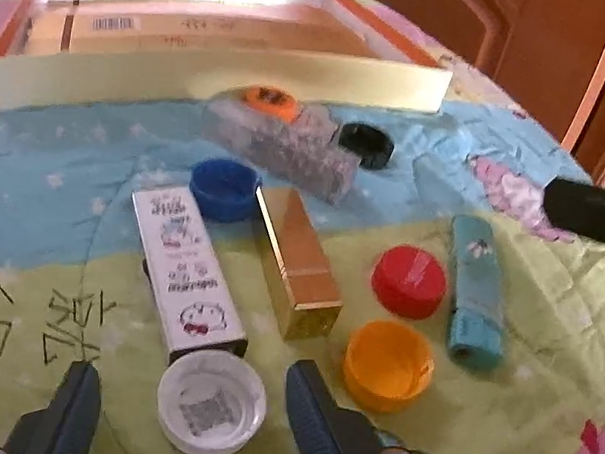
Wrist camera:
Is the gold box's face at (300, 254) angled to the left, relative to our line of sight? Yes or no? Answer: no
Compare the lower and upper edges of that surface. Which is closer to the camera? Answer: the lower edge
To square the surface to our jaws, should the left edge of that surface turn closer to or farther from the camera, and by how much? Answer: 0 degrees
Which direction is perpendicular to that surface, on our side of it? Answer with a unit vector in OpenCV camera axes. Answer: [0.19, -0.71, -0.67]
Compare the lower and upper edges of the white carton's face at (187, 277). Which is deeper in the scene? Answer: the upper edge
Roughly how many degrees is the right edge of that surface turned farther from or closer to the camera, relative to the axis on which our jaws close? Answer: 3 degrees farther from the camera
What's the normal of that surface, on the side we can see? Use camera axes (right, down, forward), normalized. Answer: [0.23, -0.73, -0.65]
